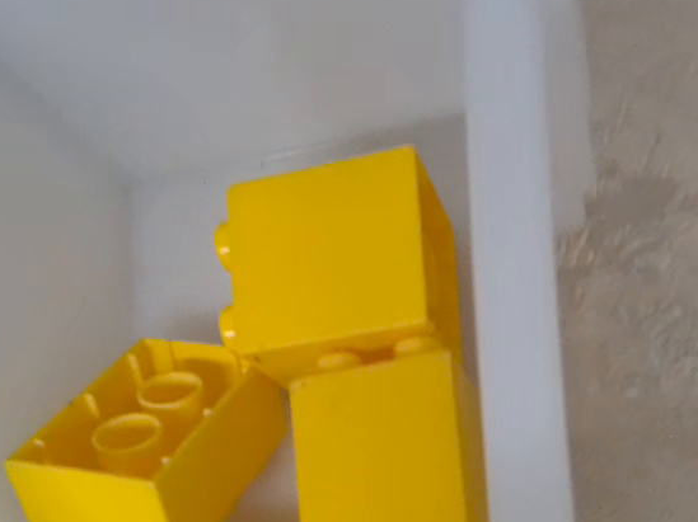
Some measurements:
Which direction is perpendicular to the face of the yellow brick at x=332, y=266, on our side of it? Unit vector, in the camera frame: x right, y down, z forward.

(-0.34, -0.36, -0.87)

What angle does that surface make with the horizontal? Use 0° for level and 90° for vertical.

2°

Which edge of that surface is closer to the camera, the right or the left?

right

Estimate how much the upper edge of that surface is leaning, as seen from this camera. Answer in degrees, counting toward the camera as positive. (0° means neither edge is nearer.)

-22

